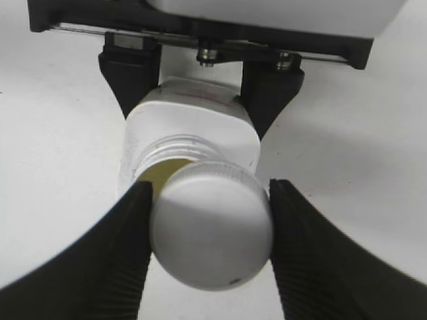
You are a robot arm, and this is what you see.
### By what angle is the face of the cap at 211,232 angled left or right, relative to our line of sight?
Left by 4 degrees.

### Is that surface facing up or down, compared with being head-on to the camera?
Down.

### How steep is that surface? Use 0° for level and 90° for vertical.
6 degrees.

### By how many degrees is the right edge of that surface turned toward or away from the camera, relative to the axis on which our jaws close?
Toward the camera by 4 degrees.

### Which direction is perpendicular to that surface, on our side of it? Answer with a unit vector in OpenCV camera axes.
(-0.06, 0.16, -0.99)

